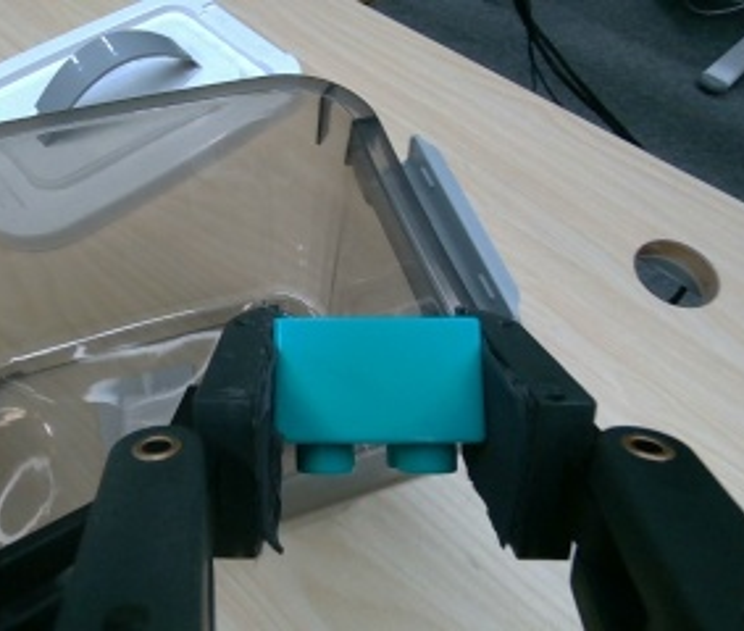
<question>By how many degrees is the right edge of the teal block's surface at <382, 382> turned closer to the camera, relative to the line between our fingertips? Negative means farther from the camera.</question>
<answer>2</answer>
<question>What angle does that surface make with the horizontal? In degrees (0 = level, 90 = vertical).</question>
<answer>21°.</answer>
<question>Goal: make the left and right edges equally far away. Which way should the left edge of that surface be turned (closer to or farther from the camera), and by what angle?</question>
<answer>Turn it farther from the camera by 4°.</answer>
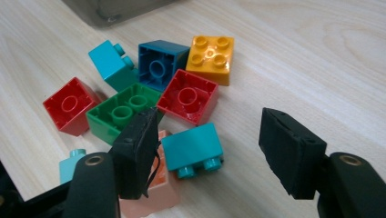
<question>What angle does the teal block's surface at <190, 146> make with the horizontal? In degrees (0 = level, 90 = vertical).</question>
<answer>2°.</answer>
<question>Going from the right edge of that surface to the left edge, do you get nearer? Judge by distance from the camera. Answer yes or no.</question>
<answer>No.</answer>
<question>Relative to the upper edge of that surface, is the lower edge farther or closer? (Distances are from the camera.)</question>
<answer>Closer.</answer>
